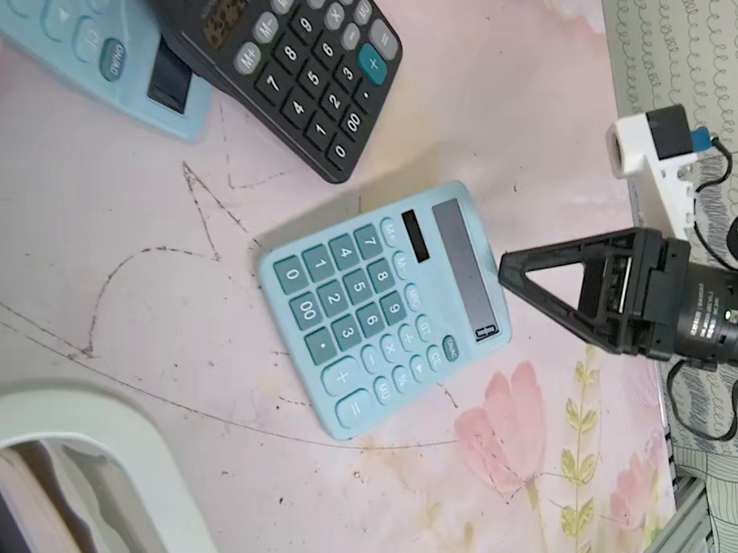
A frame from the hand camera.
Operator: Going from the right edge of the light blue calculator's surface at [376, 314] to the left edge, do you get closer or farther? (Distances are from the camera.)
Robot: Closer.
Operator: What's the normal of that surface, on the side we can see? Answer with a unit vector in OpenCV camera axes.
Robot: x=0.39, y=-0.06, z=-0.92
